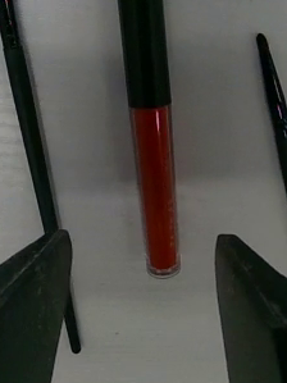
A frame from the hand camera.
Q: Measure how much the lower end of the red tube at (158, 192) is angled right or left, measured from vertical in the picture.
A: 4° right
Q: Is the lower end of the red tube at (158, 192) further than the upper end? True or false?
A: true
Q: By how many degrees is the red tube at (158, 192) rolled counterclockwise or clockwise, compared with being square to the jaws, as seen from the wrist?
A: 4° counterclockwise
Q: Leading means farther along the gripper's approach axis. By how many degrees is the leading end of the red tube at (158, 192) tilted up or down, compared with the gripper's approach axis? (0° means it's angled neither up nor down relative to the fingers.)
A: 67° up
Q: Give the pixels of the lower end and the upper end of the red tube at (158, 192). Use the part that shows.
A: (164, 276) and (151, 107)
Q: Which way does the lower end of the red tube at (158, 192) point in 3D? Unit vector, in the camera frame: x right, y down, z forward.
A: (0.08, 0.88, 0.48)
